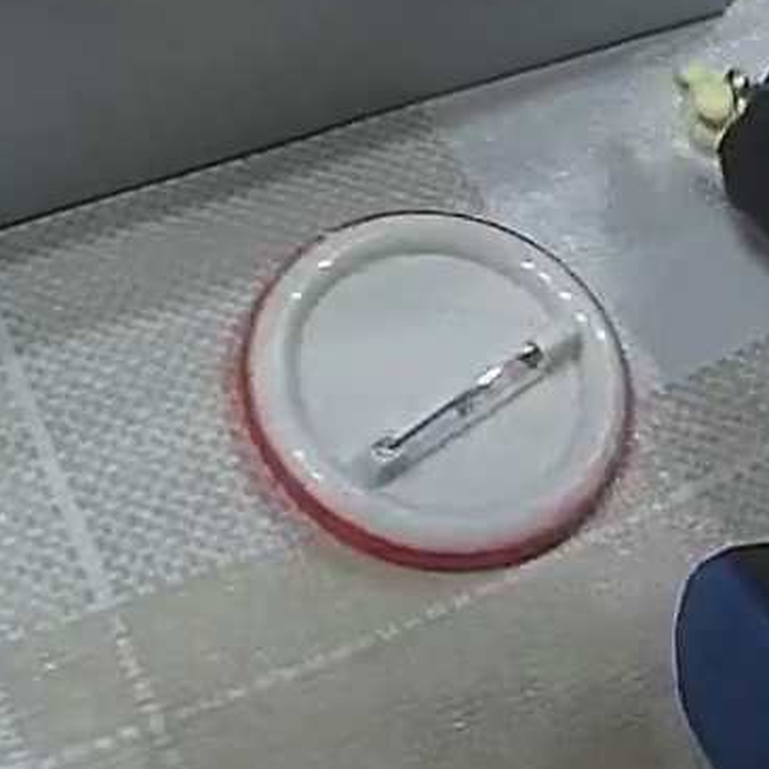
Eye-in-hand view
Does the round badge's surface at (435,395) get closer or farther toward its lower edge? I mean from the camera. Closer
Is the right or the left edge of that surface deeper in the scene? Right
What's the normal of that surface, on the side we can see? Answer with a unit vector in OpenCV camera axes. x=0.18, y=-0.50, z=-0.84
